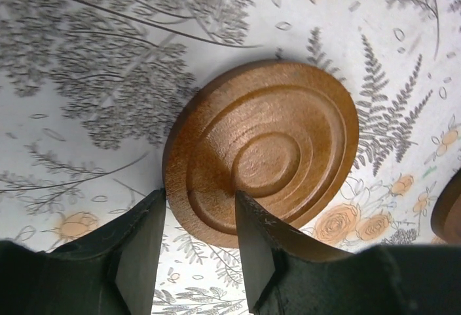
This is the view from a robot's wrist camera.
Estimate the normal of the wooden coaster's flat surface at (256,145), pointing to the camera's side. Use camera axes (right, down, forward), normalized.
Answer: [0.34, 0.45, -0.83]
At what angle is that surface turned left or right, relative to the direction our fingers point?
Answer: 16 degrees right
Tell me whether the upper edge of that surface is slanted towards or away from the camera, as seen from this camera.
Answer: towards the camera
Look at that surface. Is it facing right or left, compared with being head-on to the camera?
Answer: right
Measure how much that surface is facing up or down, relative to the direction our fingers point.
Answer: 22 degrees up
